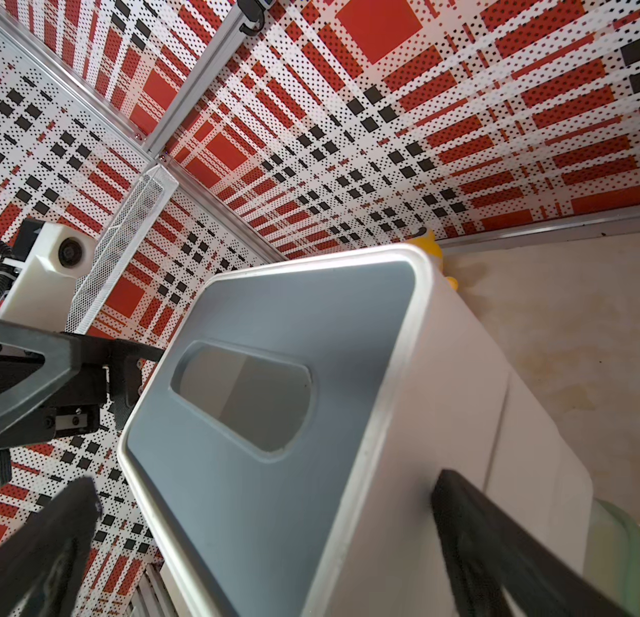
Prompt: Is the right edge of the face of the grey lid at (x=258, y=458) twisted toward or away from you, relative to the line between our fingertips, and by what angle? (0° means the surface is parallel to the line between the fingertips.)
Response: 45 degrees toward.

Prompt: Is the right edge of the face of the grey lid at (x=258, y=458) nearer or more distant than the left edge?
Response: Nearer.

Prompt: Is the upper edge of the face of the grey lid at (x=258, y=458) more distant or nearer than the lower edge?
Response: More distant.

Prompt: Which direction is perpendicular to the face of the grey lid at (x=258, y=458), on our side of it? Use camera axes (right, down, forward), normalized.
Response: (-0.62, -0.53, -0.58)

